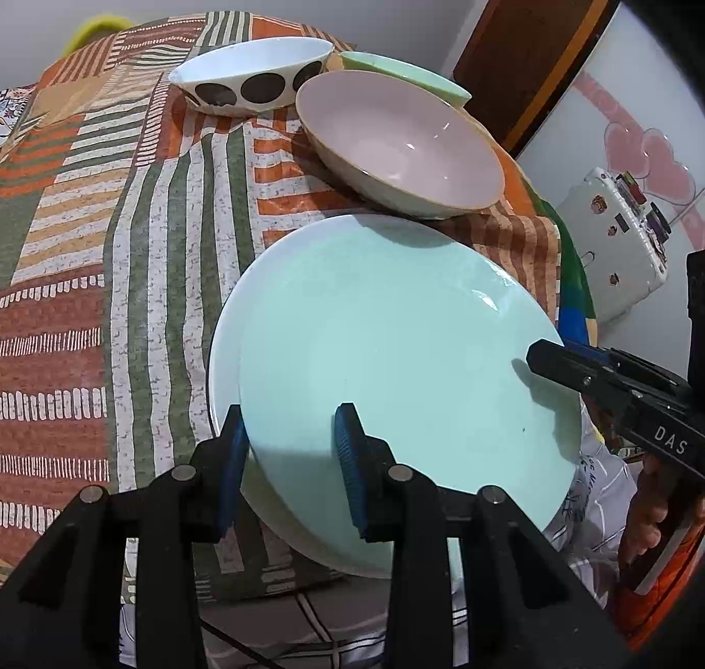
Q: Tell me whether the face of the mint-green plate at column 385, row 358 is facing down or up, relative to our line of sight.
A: Up.
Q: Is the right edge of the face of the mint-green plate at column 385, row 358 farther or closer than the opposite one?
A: Farther.
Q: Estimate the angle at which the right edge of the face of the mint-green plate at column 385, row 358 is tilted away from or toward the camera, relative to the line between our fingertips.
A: Away by 7°.
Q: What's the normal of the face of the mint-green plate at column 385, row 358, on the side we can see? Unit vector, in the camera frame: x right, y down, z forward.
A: [0.30, -0.41, -0.86]
